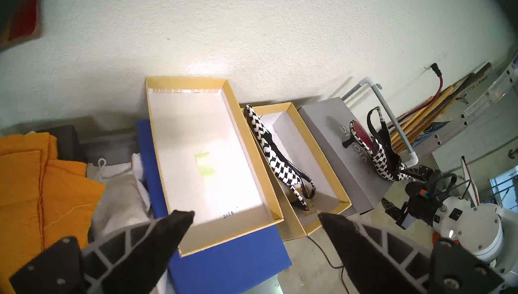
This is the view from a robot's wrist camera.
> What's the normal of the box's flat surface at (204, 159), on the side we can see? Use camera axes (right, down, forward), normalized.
x=0.38, y=-0.51, z=-0.78
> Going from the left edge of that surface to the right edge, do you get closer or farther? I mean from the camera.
farther
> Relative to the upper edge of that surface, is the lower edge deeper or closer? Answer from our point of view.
closer
